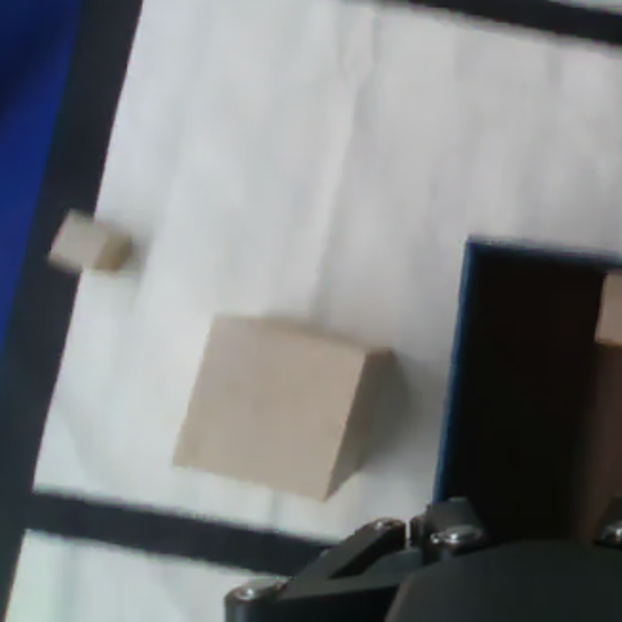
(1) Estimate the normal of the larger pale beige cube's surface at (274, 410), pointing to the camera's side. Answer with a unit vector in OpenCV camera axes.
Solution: x=-0.25, y=-0.01, z=-0.97
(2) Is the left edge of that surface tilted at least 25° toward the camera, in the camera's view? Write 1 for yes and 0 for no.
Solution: 0
